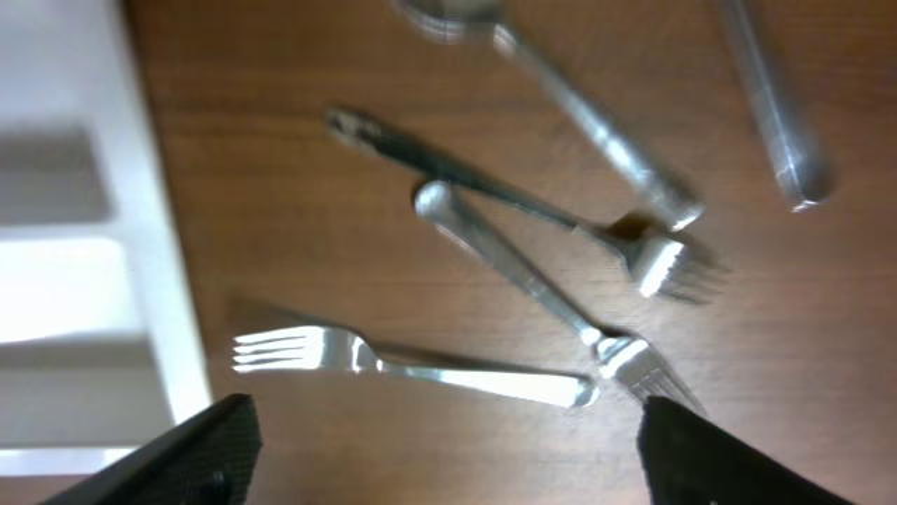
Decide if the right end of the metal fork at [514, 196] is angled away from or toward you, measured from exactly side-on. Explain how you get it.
Ends: right [717, 286]; left [327, 115]
Axis, left to right (right, down, forward): x=0.91, y=0.37, z=0.17
Result: away from me

